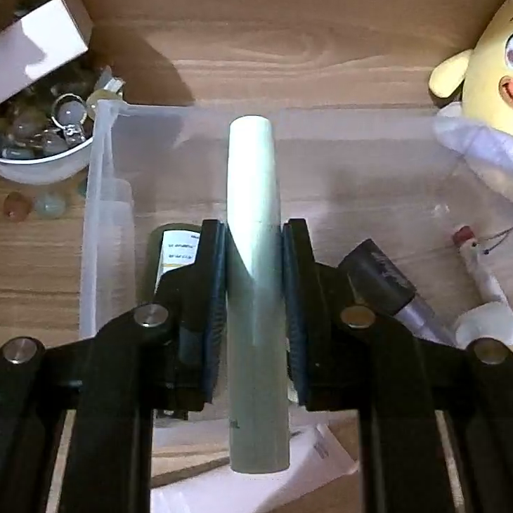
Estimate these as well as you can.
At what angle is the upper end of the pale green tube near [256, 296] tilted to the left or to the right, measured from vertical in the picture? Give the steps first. Ends: upper [251, 116]; lower [261, 473]
Result: 2 deg to the left
